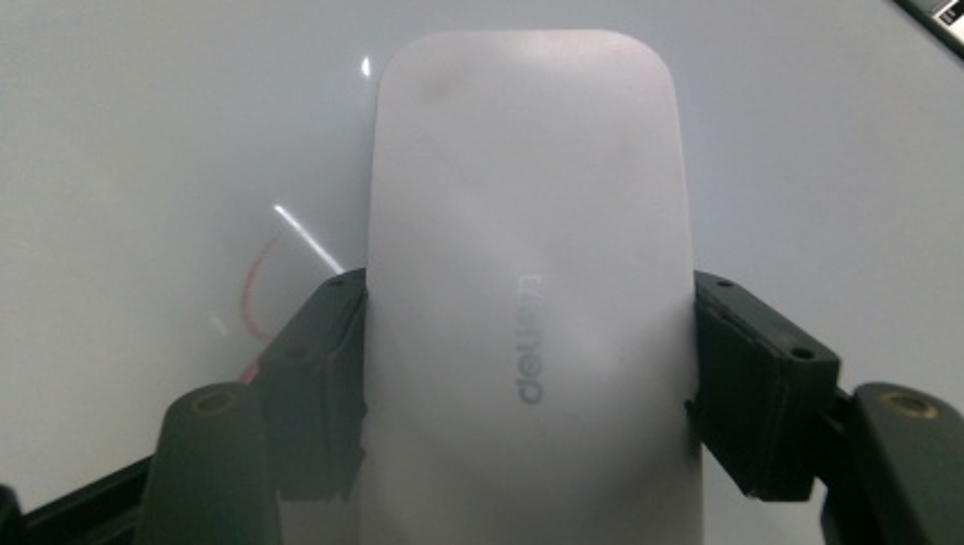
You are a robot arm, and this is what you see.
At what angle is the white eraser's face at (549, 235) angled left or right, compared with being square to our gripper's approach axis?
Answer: Left by 2 degrees.
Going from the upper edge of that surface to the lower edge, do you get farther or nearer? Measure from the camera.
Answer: Nearer.
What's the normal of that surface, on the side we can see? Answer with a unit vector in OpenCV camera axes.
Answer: x=-0.02, y=-0.23, z=-0.97
